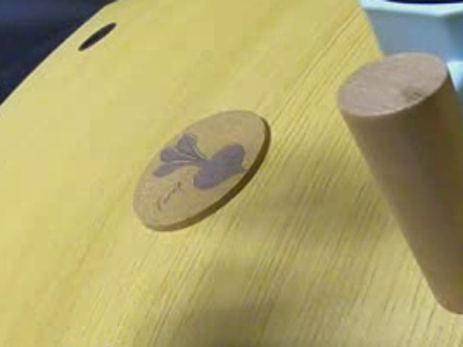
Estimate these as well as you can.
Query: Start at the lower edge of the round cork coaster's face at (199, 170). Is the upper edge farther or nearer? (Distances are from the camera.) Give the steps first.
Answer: Normal (right, down, forward): x=-0.53, y=-0.64, z=-0.56
Result: Farther
